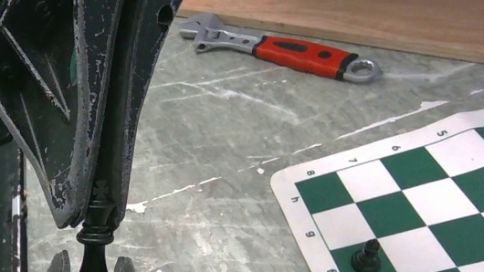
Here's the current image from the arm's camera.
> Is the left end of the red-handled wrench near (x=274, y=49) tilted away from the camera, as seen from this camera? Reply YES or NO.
YES
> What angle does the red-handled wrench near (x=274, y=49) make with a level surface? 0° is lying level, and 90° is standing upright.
0 deg
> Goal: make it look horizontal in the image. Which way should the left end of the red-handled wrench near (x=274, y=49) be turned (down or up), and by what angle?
turn it 14 deg down
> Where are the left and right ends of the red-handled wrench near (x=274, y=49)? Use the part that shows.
(x=181, y=25) and (x=378, y=76)
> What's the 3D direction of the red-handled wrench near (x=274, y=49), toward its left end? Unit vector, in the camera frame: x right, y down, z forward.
(-0.81, -0.37, 0.45)
